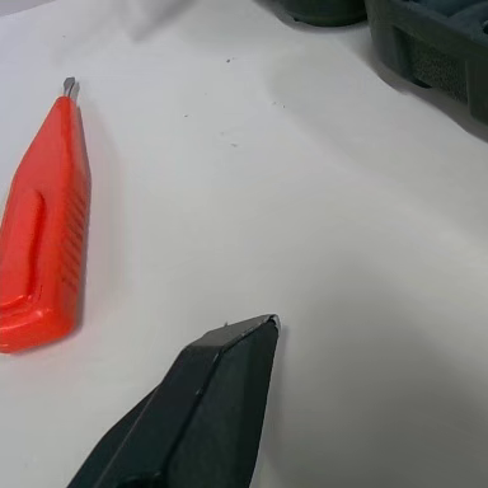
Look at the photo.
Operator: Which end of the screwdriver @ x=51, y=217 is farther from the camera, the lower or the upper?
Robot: The upper end.
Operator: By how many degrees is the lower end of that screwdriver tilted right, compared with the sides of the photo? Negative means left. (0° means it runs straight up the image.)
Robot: -6
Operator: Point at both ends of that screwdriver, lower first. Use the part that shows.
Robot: x=38, y=353 and x=66, y=76
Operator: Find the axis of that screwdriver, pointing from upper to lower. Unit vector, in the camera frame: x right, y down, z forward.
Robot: (0.13, 0.68, -0.72)
